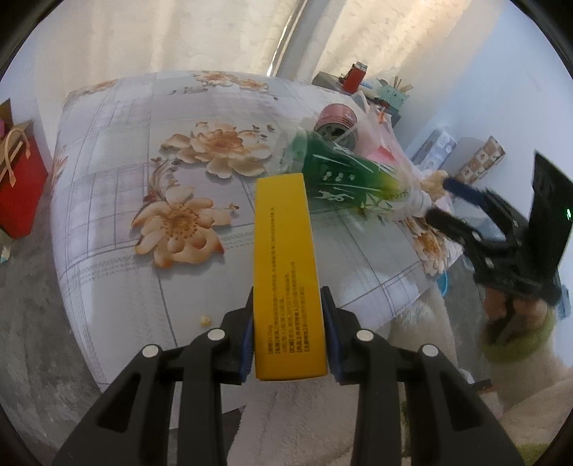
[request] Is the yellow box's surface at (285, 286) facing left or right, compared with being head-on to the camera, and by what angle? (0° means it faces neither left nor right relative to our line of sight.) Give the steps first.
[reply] Normal (right, down, forward): [-0.06, -0.52, -0.85]
Result: Left by 4 degrees.
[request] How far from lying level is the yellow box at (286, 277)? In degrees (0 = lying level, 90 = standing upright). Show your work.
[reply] Ends: upper (279, 174); lower (293, 379)
Axis, lower to upper (right, down, forward): [-0.06, -0.85, 0.53]
Up: [0.34, -0.54, -0.77]
Result: 2 degrees.
